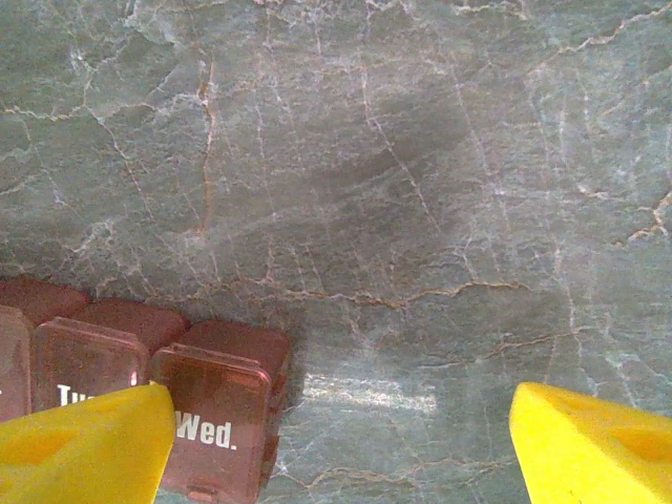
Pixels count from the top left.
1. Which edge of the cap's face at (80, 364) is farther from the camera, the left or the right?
Left
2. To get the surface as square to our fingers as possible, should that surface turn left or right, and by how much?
Turn it 7 degrees right
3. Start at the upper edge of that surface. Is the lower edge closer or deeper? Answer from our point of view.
Deeper
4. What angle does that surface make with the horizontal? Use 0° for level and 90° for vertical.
3 degrees
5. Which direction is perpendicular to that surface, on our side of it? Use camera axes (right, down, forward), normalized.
[-0.12, 0.19, -0.98]
